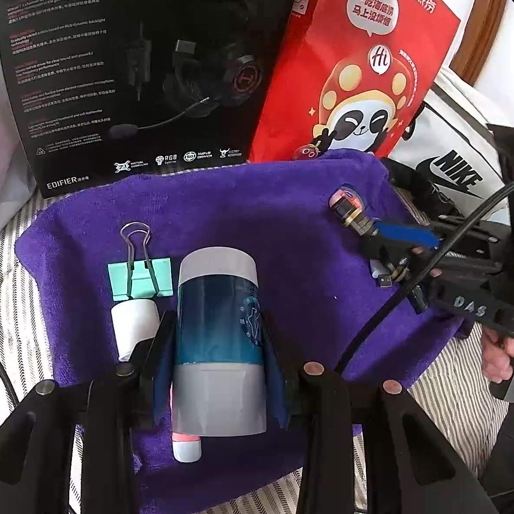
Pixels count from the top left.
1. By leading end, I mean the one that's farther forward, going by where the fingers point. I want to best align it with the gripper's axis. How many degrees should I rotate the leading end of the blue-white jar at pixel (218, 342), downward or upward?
Turn it down by 47°.
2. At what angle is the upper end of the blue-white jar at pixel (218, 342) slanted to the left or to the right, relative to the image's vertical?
Left by 2°.
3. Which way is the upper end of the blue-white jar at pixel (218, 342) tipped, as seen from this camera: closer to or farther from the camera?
Farther.
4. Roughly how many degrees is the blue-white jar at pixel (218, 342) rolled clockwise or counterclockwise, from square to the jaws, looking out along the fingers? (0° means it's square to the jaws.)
CCW by 3°.
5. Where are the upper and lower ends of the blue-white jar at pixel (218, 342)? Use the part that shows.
(214, 246) and (222, 436)
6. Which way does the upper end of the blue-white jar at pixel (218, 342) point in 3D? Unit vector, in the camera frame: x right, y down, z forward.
[-0.10, -0.90, 0.43]
